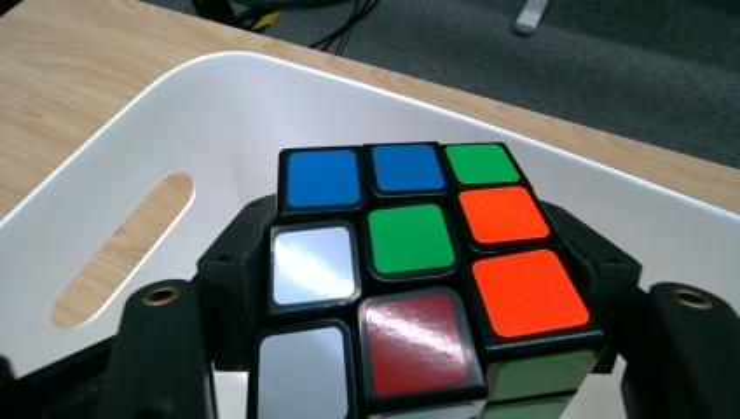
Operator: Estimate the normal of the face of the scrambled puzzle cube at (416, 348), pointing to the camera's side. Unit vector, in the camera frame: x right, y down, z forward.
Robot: (-0.03, -0.63, -0.77)
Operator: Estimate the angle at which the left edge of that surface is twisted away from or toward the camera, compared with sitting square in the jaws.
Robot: 2 degrees away from the camera
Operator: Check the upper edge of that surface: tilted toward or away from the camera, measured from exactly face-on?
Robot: away from the camera
